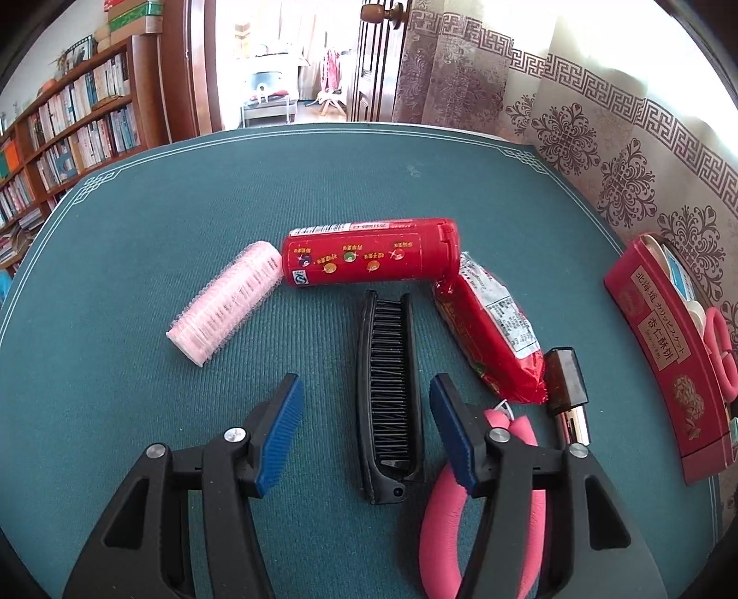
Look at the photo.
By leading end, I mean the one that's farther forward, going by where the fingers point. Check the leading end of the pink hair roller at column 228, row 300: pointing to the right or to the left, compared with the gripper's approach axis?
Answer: right
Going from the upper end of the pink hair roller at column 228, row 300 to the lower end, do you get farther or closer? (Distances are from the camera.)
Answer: closer
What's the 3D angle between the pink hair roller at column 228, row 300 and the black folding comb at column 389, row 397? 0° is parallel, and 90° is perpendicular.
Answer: 26°
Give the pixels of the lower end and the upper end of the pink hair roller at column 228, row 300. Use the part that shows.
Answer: column 184, row 353 and column 276, row 249
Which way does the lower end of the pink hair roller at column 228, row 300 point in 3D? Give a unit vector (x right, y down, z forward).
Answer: x=-0.44, y=0.70, z=-0.56
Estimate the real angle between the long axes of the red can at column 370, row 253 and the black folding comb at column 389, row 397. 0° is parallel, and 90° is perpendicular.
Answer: 89°
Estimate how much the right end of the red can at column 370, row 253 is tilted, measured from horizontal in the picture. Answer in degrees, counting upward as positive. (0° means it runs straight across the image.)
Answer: 4
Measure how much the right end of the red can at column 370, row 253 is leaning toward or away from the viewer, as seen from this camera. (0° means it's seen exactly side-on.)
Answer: 5° toward
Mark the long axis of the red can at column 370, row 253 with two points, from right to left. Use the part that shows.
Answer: column 459, row 248 and column 282, row 261
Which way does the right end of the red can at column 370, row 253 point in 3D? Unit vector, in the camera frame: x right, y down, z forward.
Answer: x=0.99, y=-0.06, z=-0.10
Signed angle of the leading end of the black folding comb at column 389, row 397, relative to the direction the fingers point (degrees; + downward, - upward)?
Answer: -39
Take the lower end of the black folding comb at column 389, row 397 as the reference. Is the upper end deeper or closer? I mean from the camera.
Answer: deeper
